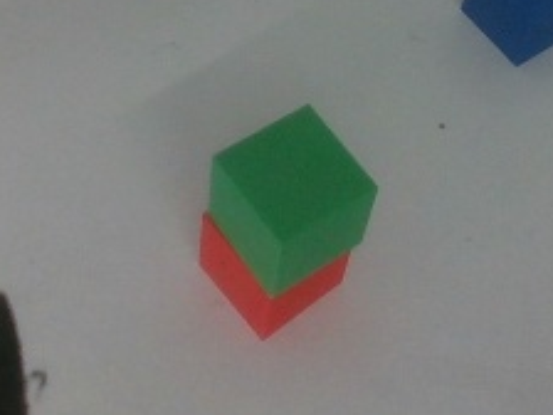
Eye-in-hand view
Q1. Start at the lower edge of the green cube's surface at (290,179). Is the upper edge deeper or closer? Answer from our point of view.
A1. deeper

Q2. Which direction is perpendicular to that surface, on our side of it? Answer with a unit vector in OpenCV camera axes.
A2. (0.09, -0.44, -0.89)

